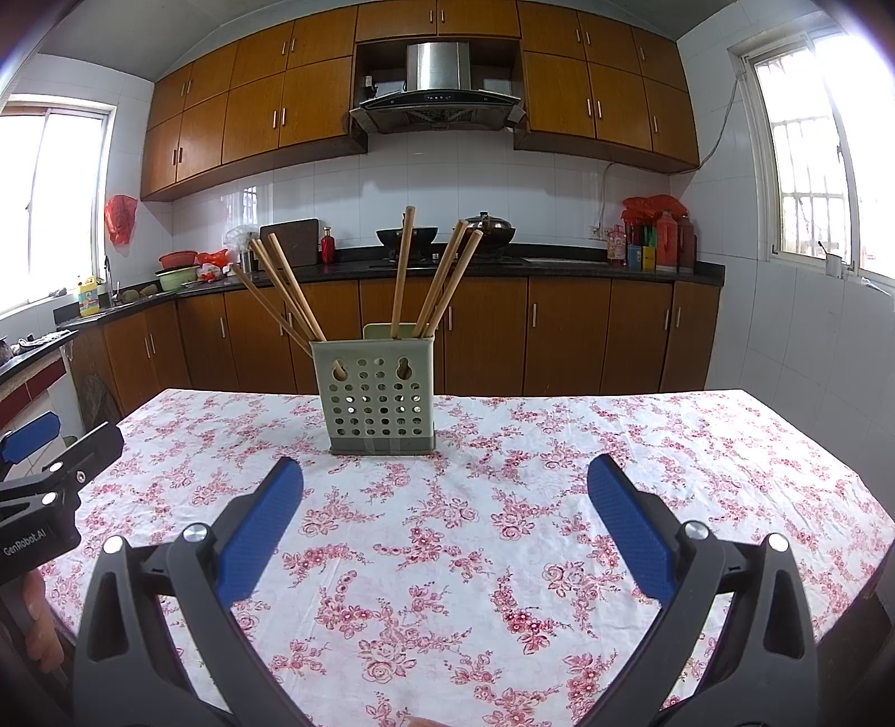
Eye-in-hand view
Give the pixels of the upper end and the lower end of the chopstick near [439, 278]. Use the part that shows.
[463, 220] and [415, 338]
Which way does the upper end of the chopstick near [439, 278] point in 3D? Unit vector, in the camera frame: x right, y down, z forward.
(0.35, -0.72, -0.60)
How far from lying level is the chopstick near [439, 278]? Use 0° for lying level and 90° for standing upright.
62°
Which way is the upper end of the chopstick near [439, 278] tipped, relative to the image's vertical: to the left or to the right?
to the right
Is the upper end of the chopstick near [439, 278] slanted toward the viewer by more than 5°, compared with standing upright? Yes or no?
yes
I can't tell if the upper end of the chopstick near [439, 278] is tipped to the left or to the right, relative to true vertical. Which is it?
to the right
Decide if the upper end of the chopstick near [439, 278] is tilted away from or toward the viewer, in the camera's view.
toward the viewer
